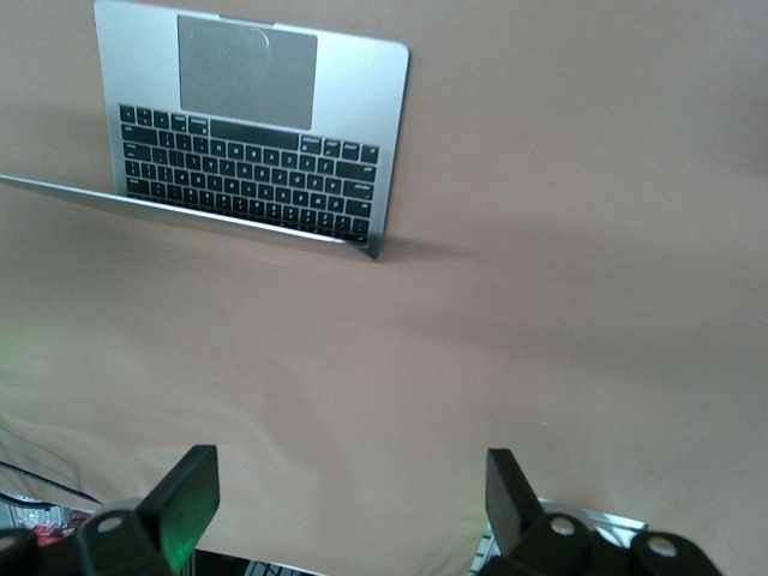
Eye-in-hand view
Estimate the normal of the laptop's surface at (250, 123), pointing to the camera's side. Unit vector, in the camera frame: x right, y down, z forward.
x=-0.15, y=0.38, z=-0.91
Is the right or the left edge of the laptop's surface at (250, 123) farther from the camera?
Left.
